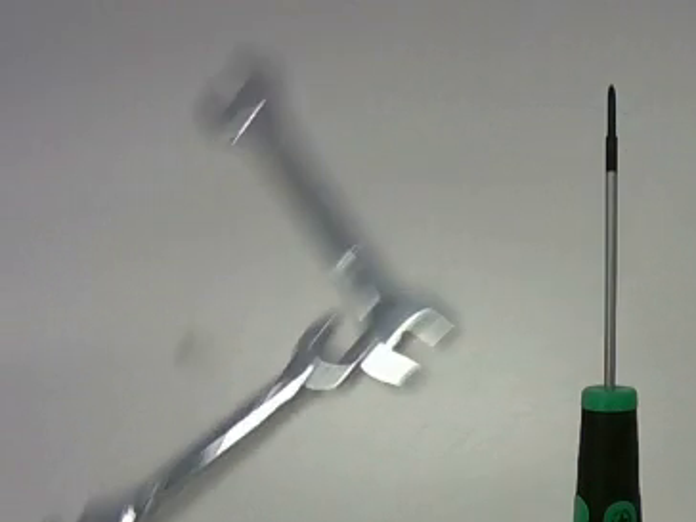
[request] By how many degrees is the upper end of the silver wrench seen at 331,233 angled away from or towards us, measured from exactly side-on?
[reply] away by 34 degrees
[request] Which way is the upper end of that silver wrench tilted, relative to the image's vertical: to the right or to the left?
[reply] left
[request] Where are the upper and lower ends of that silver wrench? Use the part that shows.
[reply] 225,73 and 421,369
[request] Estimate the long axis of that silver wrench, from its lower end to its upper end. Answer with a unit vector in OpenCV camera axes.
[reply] x=-0.46, y=-0.73, z=0.51
